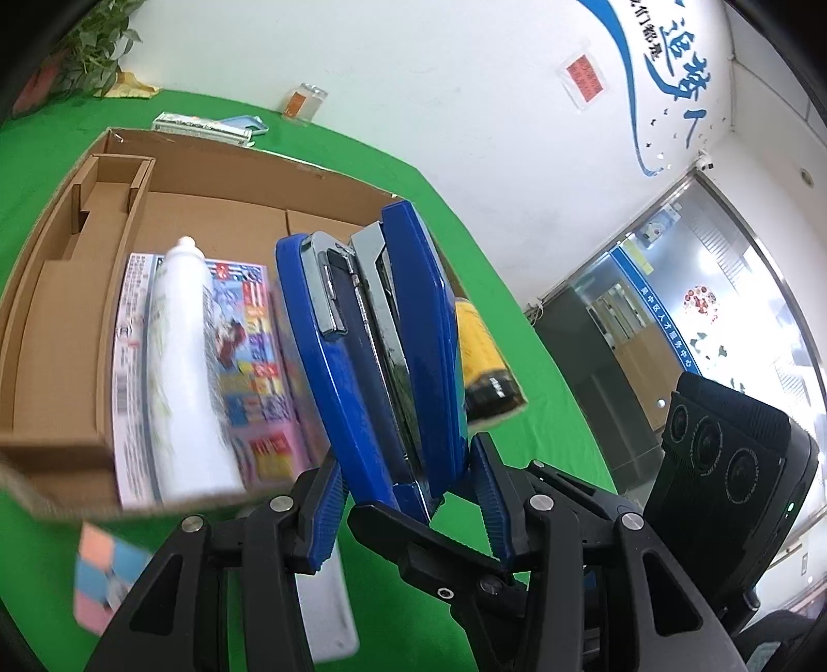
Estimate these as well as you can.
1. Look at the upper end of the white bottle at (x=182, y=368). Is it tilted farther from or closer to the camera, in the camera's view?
farther from the camera
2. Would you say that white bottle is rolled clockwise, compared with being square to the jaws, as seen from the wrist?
no
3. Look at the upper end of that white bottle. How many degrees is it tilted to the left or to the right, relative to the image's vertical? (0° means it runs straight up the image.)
4 deg to the left
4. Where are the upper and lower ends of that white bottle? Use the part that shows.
(x=185, y=236) and (x=204, y=498)
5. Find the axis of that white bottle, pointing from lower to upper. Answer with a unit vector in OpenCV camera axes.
x=-0.38, y=-0.84, z=0.39
